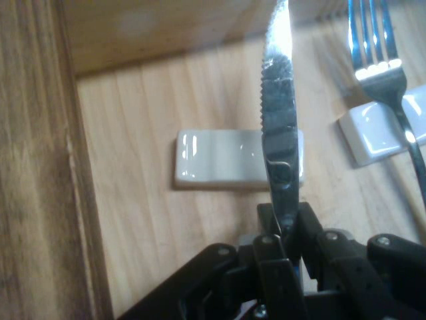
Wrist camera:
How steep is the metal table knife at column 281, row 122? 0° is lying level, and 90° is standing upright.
23°

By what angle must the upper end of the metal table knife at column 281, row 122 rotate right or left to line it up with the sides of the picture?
Turn it 1° right

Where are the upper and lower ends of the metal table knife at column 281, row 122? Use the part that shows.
column 279, row 0 and column 284, row 238

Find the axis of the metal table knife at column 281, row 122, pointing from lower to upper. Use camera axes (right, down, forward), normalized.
x=-0.05, y=-0.99, z=-0.15

